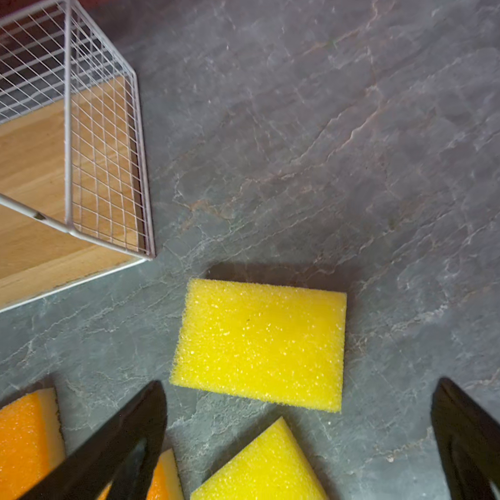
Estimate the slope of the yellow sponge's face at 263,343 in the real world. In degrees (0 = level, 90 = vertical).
1°
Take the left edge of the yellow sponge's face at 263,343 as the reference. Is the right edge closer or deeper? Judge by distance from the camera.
Closer
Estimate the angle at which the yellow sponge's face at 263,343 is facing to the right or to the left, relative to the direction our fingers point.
13° to the left
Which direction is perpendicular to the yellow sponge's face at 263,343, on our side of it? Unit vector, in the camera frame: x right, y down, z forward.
[-0.30, -0.24, -0.93]
